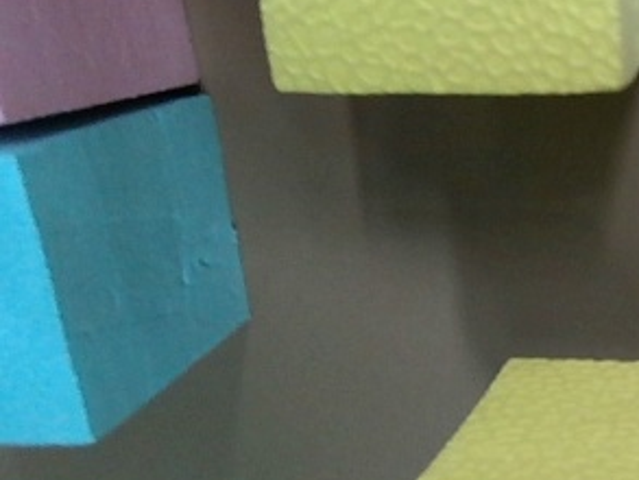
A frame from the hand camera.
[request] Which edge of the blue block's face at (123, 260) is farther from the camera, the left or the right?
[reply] Right
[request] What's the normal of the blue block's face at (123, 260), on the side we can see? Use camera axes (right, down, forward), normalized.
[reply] x=0.89, y=-0.01, z=-0.45
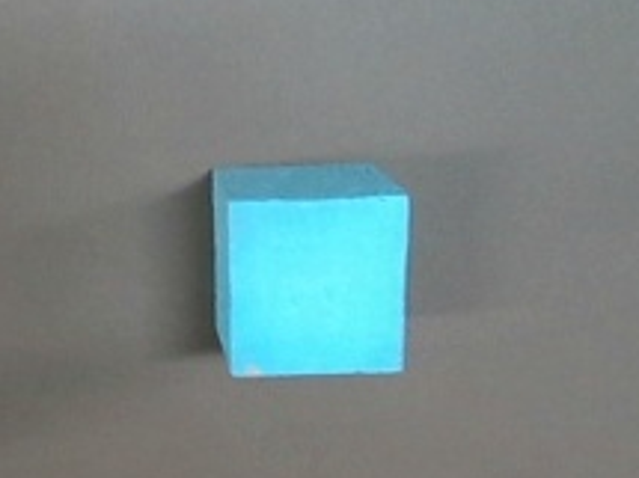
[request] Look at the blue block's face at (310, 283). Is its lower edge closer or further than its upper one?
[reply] Further
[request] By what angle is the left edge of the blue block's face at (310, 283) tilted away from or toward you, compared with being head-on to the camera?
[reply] Toward by 8 degrees
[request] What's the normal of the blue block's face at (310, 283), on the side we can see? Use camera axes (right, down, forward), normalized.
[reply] x=0.14, y=0.25, z=-0.96
